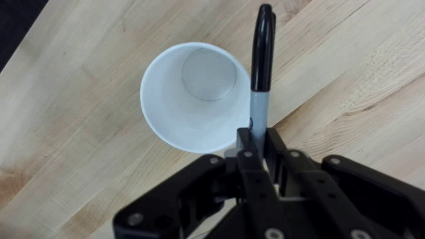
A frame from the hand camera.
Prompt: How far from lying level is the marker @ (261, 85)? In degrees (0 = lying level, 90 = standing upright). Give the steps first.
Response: Ends: lower (256, 158); upper (265, 4)
Axis, upper to lower (right, down, forward): x=0.00, y=0.96, z=0.27
Up: x=-0.08, y=0.39, z=-0.92
Result: 7 deg

